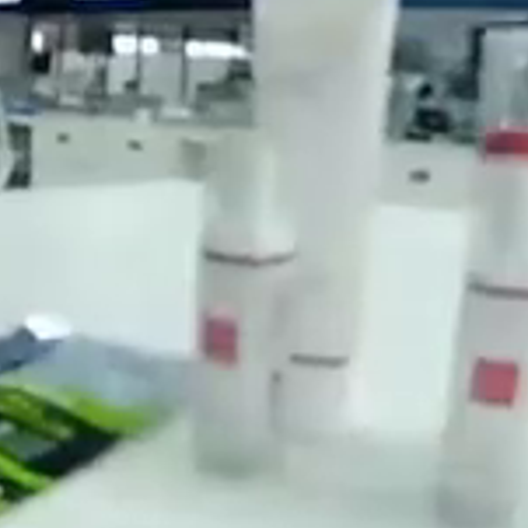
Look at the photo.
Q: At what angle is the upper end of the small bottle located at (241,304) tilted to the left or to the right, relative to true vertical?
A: 1° right
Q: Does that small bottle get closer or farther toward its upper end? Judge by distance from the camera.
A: Closer
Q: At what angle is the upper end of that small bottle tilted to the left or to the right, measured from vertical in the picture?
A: 5° right
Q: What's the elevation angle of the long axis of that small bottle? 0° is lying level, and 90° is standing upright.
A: 88°
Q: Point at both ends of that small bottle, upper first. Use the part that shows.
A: (255,134) and (226,473)
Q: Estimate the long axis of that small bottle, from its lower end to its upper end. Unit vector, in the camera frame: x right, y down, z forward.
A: (0.09, -0.98, -0.18)
